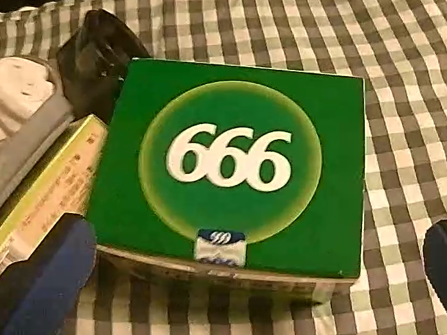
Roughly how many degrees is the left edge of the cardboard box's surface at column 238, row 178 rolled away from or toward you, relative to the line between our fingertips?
2 degrees away
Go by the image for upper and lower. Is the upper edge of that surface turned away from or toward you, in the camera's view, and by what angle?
22 degrees away
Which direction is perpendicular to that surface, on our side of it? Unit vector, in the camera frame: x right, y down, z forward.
(-0.12, -0.39, -0.91)
